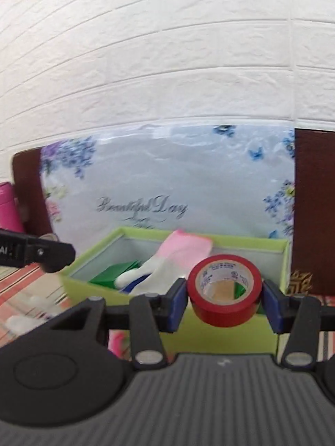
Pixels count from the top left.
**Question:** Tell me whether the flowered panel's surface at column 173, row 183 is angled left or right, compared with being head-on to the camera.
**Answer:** left

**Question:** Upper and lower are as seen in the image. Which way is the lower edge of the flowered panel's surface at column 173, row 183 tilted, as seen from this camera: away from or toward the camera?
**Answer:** away

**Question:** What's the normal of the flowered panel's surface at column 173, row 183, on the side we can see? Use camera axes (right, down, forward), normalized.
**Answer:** x=-0.43, y=0.33, z=-0.84

